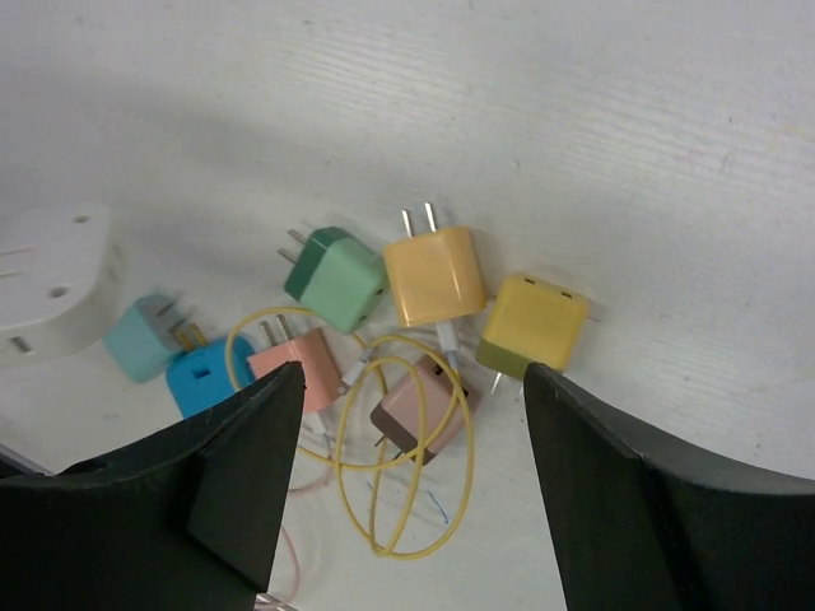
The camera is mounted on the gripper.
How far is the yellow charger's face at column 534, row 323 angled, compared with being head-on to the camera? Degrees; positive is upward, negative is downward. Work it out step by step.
Normal (right, down, forward): x=-0.32, y=0.10, z=-0.94
Result: -8
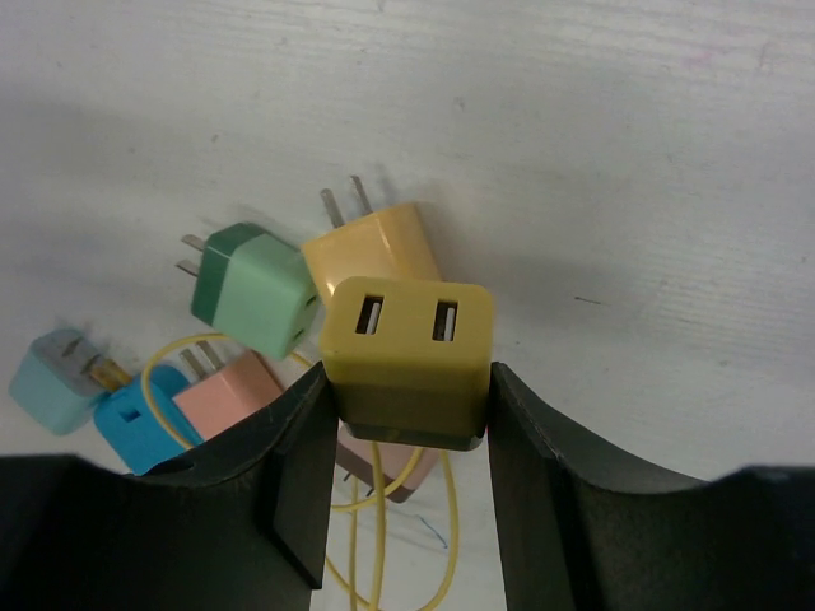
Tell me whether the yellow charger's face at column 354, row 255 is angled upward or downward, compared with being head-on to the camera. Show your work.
Normal (right, down, forward): x=-0.29, y=0.28, z=-0.92
Result: down
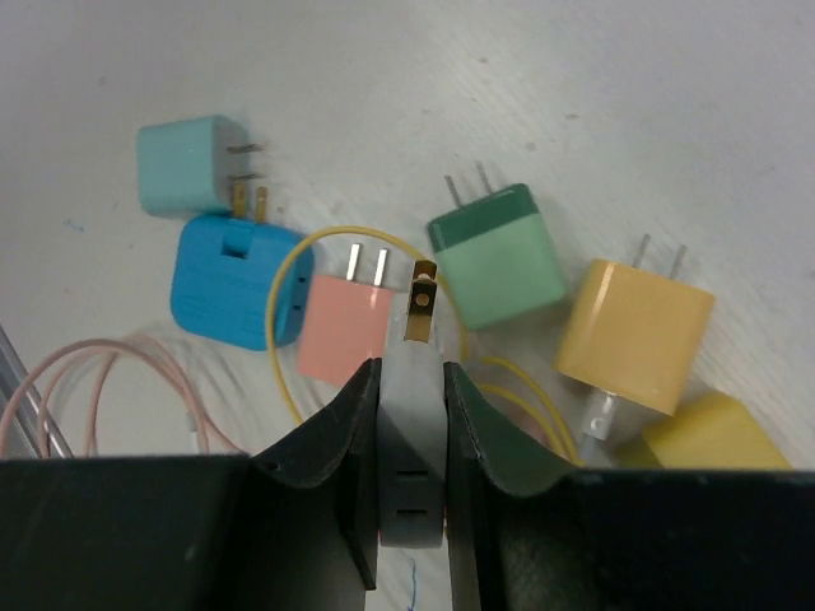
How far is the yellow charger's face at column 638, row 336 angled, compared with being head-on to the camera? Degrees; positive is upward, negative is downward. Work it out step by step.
Normal (right, down, forward): x=-0.26, y=-0.07, z=-0.96
Result: 1
